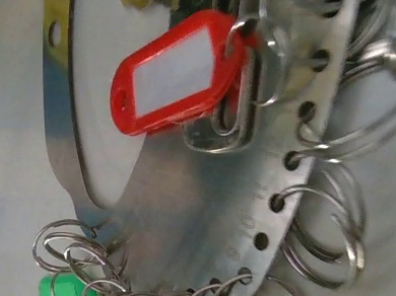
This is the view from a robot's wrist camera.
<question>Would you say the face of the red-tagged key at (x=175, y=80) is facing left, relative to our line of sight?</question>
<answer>yep</answer>
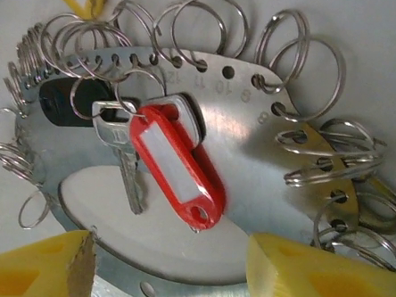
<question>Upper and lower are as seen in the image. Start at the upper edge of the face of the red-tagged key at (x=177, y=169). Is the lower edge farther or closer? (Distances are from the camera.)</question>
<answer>farther</answer>
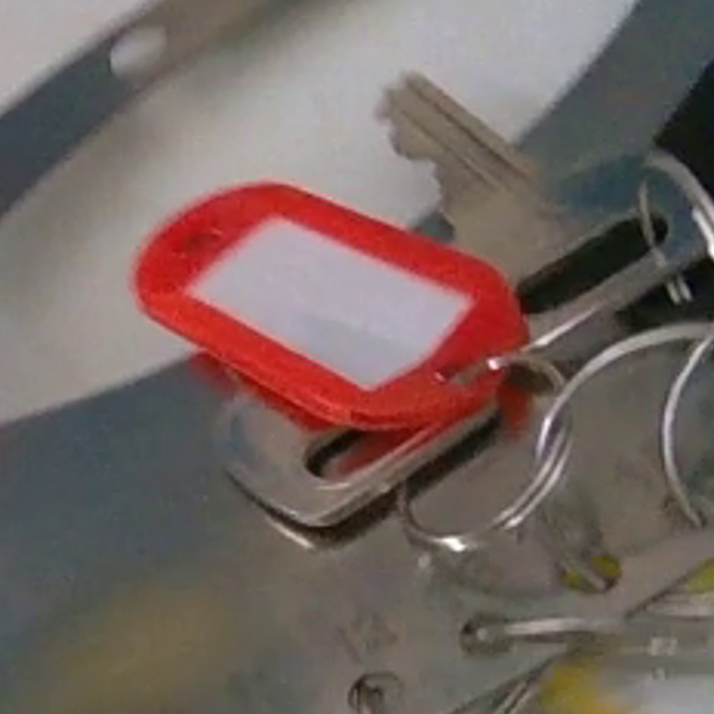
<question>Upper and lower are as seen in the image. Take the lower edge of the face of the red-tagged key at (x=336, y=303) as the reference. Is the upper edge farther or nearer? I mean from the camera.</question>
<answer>farther</answer>
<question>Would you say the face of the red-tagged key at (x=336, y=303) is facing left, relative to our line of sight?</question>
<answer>yep</answer>
